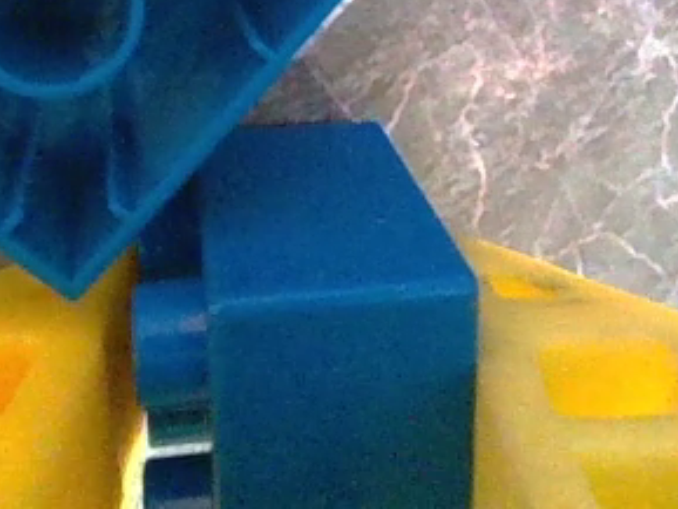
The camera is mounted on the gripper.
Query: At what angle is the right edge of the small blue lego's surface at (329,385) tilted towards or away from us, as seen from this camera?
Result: 11° away
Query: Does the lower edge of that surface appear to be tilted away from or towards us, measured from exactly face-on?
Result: Away
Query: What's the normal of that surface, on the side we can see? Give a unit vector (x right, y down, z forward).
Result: (0.17, 0.45, -0.88)
